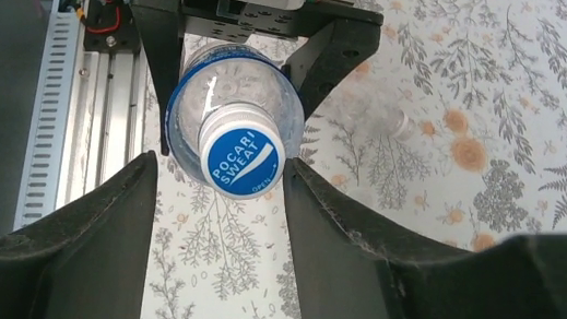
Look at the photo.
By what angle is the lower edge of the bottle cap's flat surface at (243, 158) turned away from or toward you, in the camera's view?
Away from me by 21°
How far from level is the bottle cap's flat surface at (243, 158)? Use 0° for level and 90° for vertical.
39°
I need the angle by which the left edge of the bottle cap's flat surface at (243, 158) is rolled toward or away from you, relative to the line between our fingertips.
Toward me by 3°
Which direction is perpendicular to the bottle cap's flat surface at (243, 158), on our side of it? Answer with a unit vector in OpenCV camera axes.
(0.17, 0.36, -0.92)
